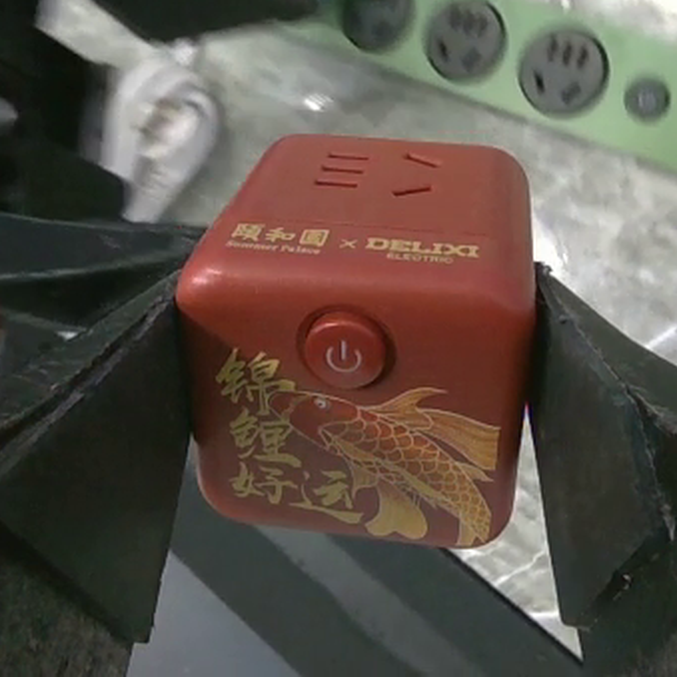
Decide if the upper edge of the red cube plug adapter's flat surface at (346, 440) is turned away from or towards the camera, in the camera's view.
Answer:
towards the camera
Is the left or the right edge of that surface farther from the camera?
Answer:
the left edge
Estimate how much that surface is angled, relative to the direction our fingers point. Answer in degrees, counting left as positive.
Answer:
6
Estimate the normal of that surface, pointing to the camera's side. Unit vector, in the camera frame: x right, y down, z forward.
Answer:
(-0.16, 0.58, -0.80)
